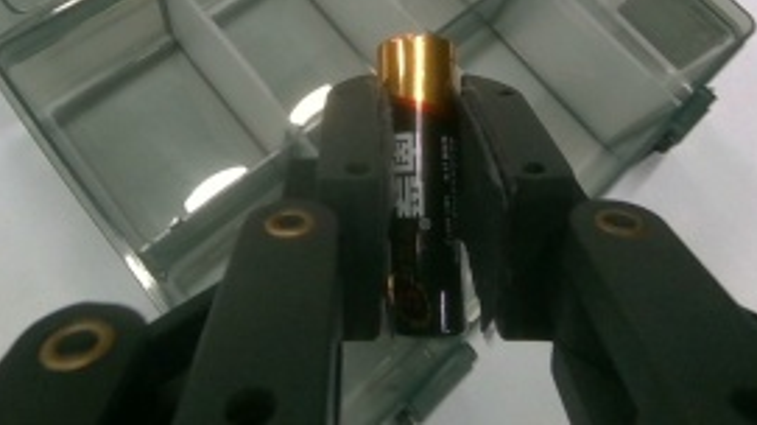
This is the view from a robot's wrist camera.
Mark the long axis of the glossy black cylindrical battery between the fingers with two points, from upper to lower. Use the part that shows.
column 421, row 34 and column 425, row 334
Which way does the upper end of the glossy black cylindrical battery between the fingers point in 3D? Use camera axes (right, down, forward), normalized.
(0.01, -1.00, 0.06)
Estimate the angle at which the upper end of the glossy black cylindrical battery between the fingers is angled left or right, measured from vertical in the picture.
left by 1 degree
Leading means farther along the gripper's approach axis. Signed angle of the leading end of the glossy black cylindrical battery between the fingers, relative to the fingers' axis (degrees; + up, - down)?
58
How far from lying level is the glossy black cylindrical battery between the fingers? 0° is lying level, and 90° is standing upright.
9 degrees
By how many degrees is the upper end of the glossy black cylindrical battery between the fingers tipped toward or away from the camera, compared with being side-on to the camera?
away from the camera by 7 degrees
